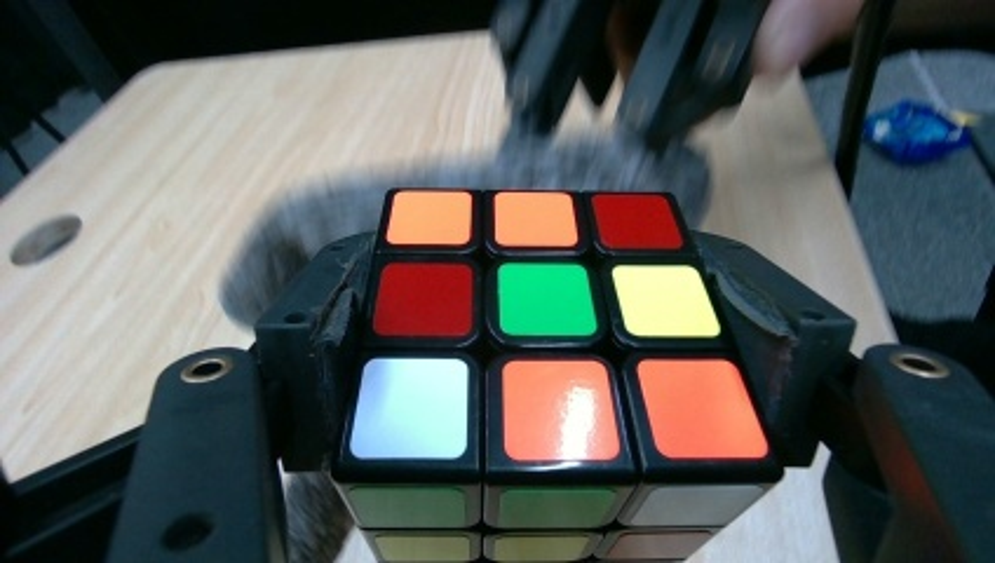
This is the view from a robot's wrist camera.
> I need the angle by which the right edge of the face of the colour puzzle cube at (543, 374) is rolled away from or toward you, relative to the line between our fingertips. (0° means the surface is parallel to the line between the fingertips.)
Away by 1°.
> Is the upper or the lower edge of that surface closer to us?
Lower.
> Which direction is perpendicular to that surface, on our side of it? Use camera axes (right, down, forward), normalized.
[0.01, -0.63, -0.78]
